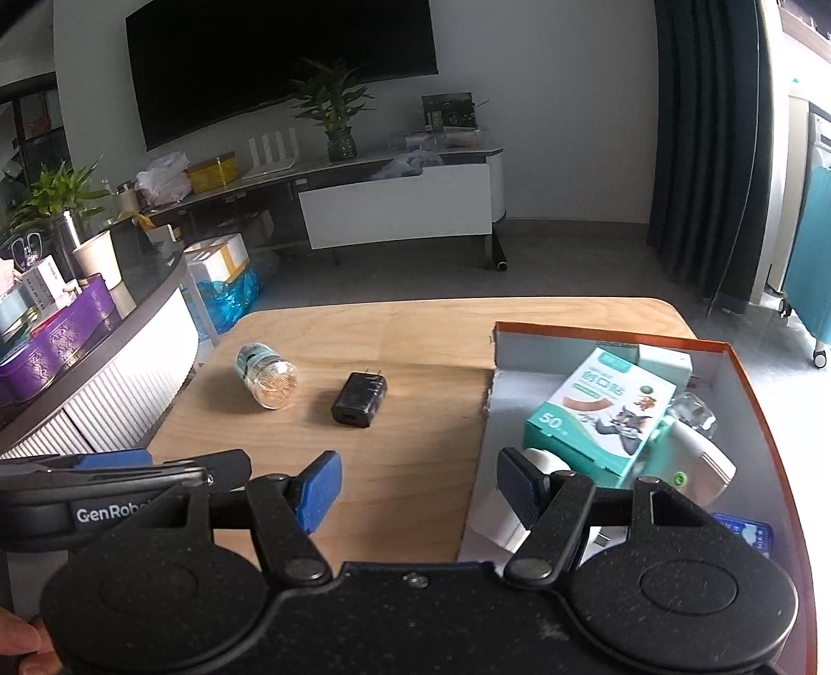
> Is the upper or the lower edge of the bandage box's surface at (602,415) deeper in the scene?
upper
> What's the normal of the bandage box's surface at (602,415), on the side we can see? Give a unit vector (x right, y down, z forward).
[-0.12, -0.81, -0.57]
